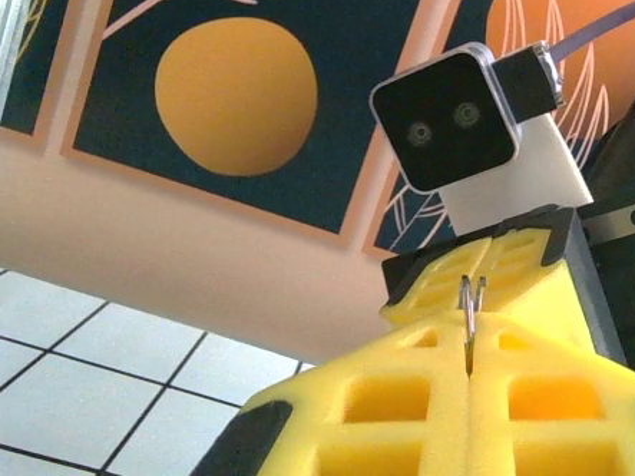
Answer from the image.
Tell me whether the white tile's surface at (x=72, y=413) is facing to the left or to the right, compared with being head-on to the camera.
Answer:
Right.
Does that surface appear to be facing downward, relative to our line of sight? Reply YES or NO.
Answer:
NO
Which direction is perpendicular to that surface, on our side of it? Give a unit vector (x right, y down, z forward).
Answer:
x=0.29, y=-0.89, z=-0.36
